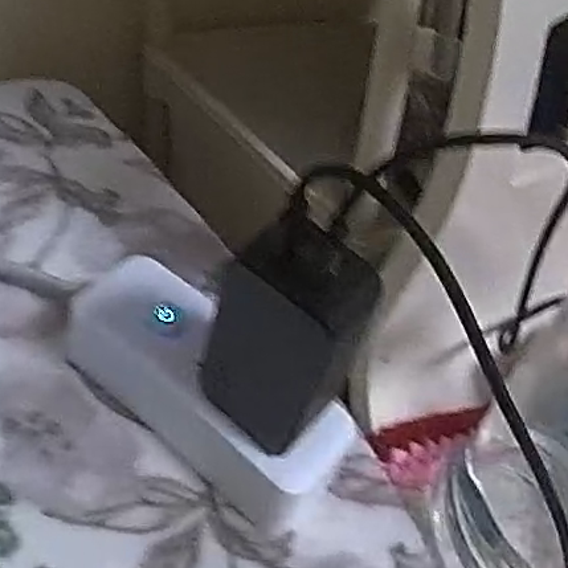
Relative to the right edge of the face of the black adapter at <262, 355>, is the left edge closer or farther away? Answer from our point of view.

Farther away.

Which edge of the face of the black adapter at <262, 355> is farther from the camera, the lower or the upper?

The lower edge.

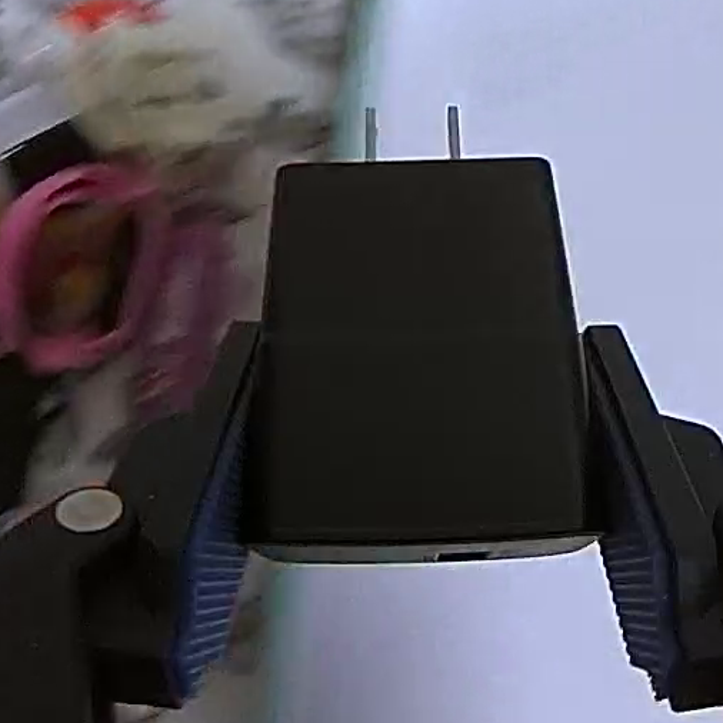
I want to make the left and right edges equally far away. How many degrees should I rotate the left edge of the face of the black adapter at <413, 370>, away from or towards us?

Turn it 1° towards us.

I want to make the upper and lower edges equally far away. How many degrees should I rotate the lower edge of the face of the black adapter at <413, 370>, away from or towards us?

Turn it 18° away from us.

